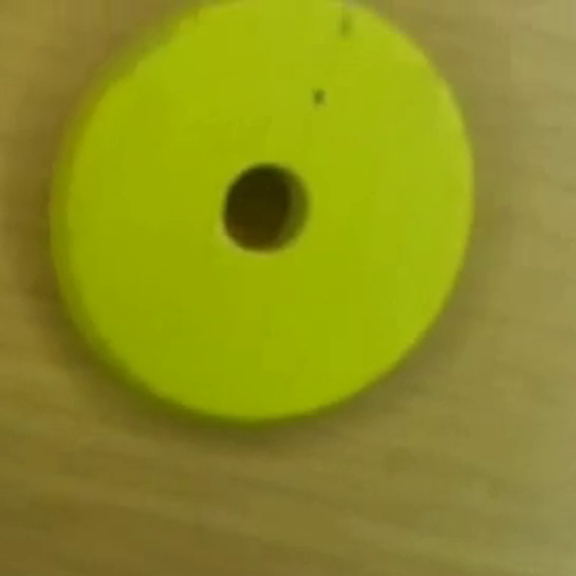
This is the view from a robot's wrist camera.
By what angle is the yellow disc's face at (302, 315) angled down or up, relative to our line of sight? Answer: 5° down
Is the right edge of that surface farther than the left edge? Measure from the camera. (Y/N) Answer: Y
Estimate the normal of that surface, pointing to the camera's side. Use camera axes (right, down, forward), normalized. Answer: [0.16, 0.07, -0.98]
